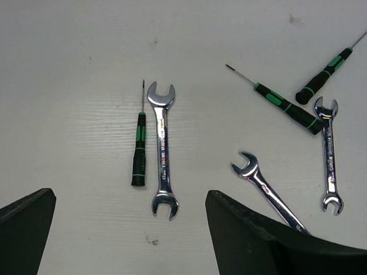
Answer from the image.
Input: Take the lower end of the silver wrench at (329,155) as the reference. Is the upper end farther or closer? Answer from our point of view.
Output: Farther.
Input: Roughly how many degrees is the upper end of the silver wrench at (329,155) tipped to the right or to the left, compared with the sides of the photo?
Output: Left by 3 degrees.
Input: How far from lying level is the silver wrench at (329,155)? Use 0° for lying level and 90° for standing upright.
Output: 0 degrees.
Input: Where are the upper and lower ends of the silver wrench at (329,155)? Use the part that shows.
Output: (326,96) and (332,214)
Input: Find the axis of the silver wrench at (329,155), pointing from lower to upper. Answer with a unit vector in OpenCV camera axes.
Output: (0.02, -0.97, 0.24)
